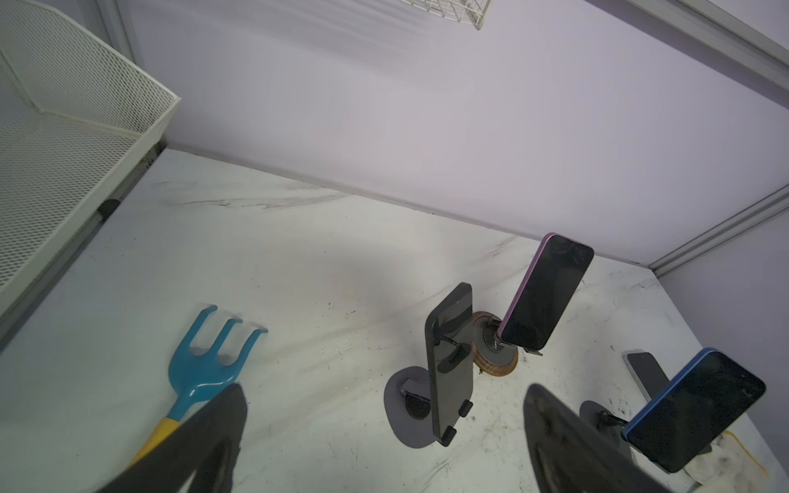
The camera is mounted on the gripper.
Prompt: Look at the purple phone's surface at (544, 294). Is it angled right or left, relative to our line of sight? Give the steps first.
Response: Normal (right, down, forward): [0.12, 0.32, -0.94]
Result: Right

